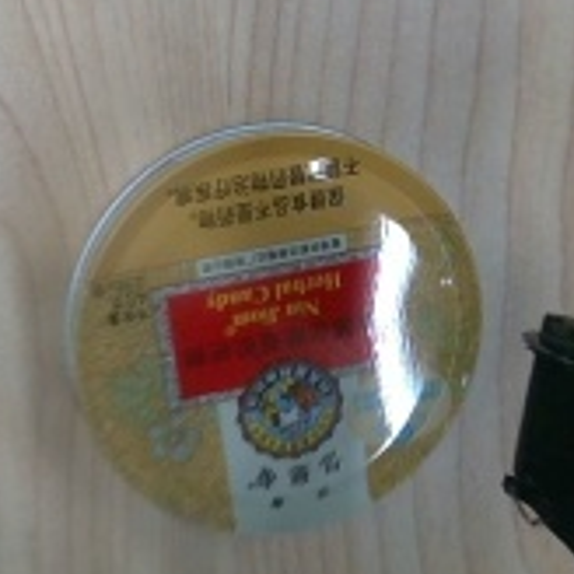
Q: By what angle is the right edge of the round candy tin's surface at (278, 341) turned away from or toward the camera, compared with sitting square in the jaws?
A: 6 degrees away.
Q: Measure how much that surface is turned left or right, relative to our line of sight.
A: 16 degrees right.
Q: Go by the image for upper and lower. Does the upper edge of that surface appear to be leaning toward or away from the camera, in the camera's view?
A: Toward.
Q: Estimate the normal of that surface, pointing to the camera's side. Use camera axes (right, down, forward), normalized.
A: [0.28, 0.24, -0.93]
